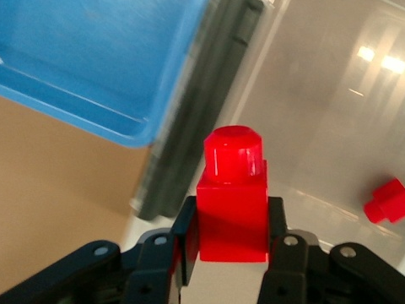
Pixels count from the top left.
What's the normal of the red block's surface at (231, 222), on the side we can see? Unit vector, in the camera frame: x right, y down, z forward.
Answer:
(-0.19, 0.21, -0.96)
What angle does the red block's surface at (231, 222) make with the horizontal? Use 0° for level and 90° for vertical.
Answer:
10 degrees
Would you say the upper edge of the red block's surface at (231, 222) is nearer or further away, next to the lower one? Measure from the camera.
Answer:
nearer
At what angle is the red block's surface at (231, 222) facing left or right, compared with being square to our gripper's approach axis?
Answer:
left by 2 degrees
